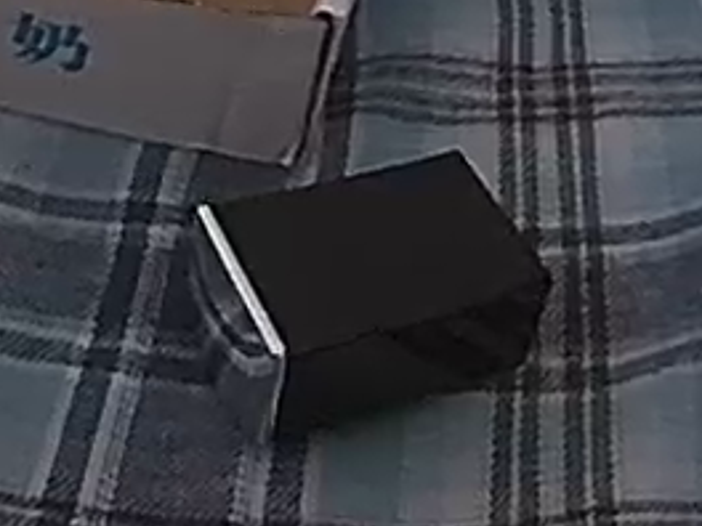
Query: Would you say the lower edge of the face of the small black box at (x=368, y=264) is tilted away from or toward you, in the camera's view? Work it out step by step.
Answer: Normal (right, down, forward): (0.17, -0.61, -0.77)
Result: toward
